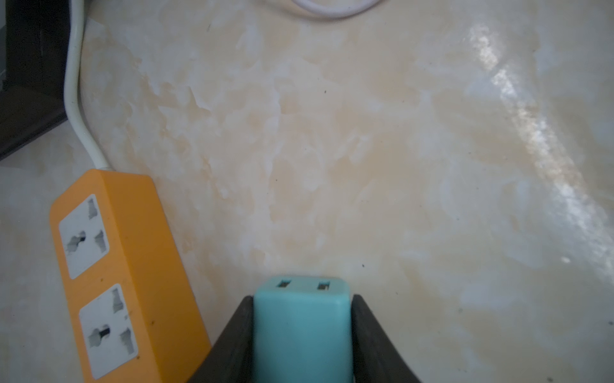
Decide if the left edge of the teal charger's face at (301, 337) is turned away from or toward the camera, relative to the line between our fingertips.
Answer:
away from the camera
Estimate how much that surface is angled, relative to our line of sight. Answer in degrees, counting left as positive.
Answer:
11
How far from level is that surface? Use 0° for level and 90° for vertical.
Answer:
8°
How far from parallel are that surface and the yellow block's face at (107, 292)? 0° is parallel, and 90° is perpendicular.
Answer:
7°
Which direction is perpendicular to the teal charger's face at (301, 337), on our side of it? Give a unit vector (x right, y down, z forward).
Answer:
(-0.14, -0.13, -0.98)
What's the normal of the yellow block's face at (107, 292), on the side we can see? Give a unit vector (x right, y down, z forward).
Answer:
(-0.27, -0.09, -0.96)
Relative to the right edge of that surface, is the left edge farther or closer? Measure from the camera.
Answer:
farther
